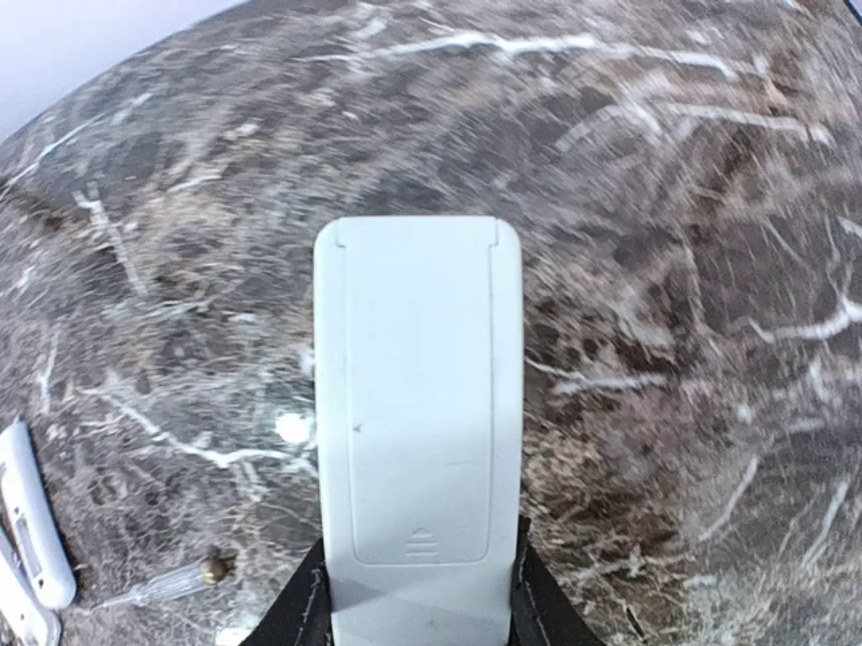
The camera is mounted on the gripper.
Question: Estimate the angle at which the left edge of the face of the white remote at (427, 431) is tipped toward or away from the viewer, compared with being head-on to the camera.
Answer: Away from the viewer by 1°

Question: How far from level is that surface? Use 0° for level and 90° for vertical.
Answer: 18°

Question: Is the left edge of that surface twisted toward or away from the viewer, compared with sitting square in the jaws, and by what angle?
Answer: Away from the viewer by 1°

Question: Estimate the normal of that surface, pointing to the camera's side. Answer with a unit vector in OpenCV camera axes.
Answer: x=0.00, y=-0.03, z=-1.00

